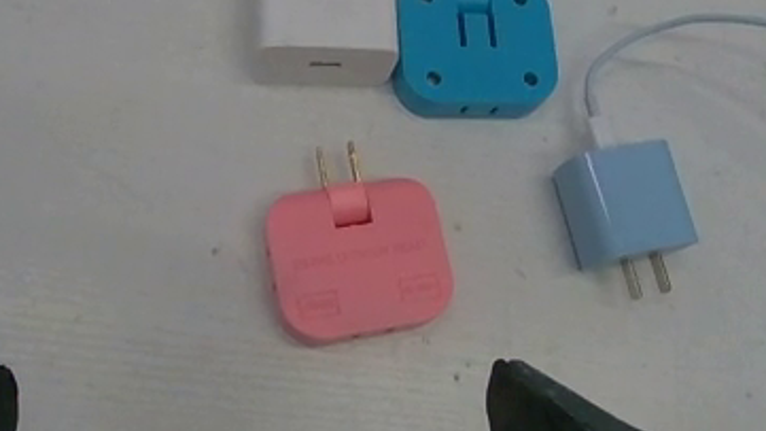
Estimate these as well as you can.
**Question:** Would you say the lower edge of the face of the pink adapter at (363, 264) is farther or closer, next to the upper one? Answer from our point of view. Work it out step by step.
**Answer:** Normal (right, down, forward): x=0.21, y=-0.29, z=-0.93
Result: closer

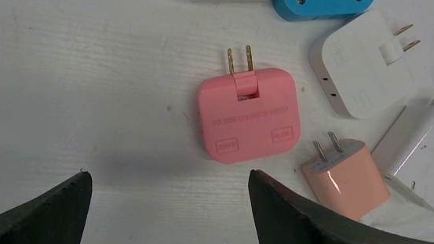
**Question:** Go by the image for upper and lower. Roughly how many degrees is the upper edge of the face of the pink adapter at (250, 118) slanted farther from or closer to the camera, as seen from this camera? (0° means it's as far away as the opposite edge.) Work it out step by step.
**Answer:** Normal (right, down, forward): x=0.18, y=0.08, z=-0.98
Result: closer by 4 degrees

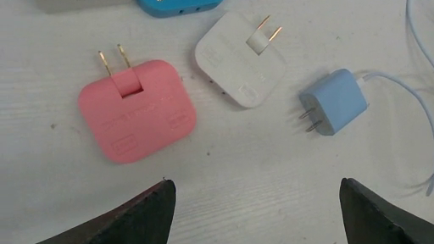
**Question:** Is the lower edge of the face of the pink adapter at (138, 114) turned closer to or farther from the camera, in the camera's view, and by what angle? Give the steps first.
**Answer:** Normal (right, down, forward): x=0.27, y=-0.04, z=-0.96
Result: closer by 3 degrees

